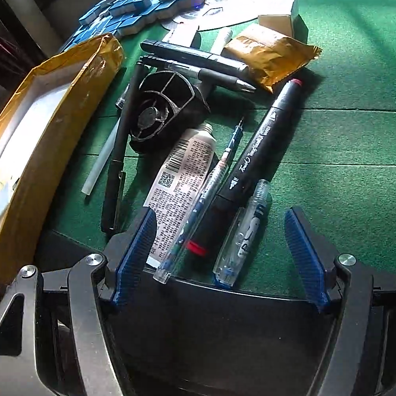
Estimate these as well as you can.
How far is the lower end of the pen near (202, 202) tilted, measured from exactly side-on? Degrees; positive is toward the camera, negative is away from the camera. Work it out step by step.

Ends: lower (158, 281); upper (246, 121)
Axis, upper to lower (right, down, forward): [-0.47, 0.85, -0.24]
Result: 16

